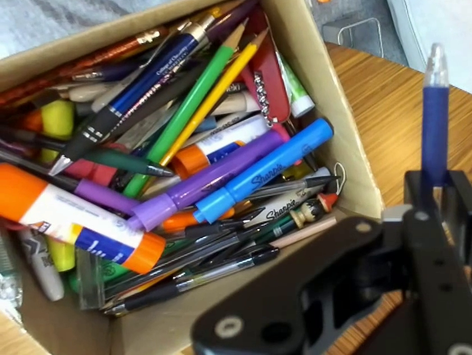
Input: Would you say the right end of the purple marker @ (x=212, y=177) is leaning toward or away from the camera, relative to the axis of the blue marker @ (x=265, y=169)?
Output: Away from the camera.
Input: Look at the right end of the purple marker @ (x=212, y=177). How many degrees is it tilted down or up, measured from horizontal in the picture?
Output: 31 deg up.
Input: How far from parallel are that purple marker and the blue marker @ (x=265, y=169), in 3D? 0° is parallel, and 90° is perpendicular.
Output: 12 deg.
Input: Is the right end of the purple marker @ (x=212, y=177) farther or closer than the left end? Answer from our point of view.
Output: Farther.
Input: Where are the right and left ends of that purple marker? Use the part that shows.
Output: (x=283, y=133) and (x=130, y=227)
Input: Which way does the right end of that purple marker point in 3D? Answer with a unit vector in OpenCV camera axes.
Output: x=0.79, y=-0.52, z=0.31
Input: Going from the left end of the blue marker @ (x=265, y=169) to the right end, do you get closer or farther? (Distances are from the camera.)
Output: Farther.
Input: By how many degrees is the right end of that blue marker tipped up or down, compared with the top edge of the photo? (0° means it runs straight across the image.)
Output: 35 deg up.
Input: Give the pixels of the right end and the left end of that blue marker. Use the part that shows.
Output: (x=329, y=124) and (x=195, y=219)
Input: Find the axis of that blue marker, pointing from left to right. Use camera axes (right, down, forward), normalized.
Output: x=0.81, y=-0.58, z=0.11
